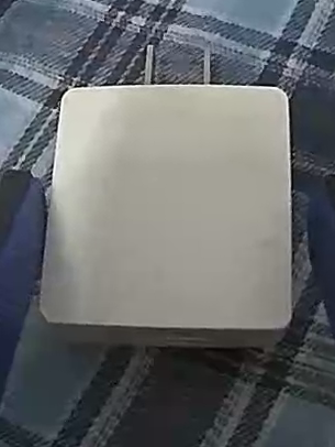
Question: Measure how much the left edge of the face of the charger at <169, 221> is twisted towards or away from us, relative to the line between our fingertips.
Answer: Away by 4°

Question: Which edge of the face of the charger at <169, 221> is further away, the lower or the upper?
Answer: Upper

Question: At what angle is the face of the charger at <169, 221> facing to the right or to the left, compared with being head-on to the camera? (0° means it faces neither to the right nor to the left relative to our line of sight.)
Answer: Left by 4°

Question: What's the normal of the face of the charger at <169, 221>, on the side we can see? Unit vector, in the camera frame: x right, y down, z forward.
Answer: x=-0.07, y=-0.34, z=-0.94

